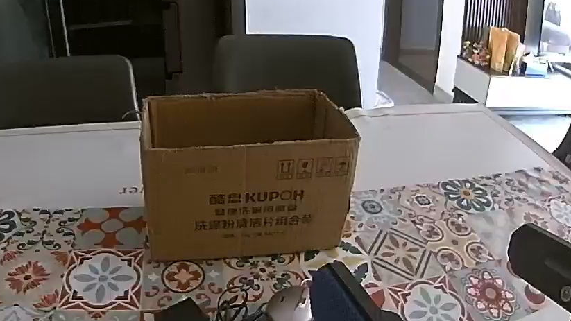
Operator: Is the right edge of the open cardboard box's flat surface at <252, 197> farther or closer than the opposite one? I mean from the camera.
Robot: farther
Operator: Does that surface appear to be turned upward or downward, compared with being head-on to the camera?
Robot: downward
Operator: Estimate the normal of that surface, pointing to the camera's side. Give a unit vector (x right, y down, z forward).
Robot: [0.25, 0.51, -0.82]
